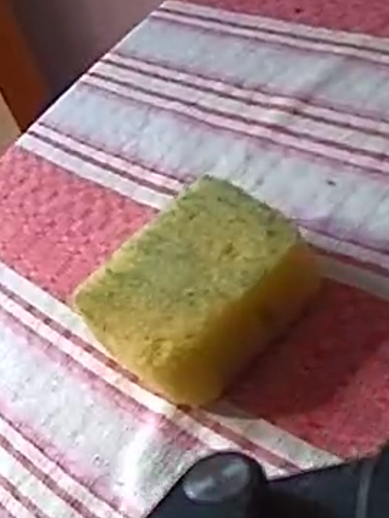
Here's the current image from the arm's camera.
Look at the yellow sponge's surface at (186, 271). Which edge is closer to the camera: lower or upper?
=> lower
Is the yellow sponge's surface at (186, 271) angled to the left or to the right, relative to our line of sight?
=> left
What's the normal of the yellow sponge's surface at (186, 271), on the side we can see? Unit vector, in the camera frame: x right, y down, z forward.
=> [-0.40, -0.67, -0.62]
